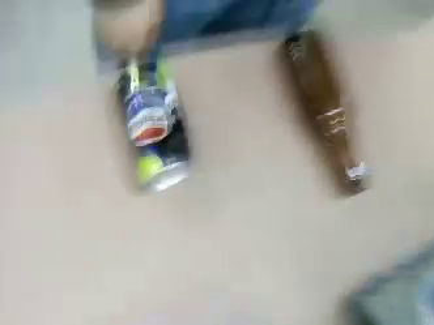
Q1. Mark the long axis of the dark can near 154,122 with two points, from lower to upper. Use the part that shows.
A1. 169,187 and 141,57

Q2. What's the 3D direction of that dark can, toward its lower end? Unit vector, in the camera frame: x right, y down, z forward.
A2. (0.27, 0.93, -0.25)

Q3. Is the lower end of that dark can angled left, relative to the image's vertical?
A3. nope

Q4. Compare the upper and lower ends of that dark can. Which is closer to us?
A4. the lower end

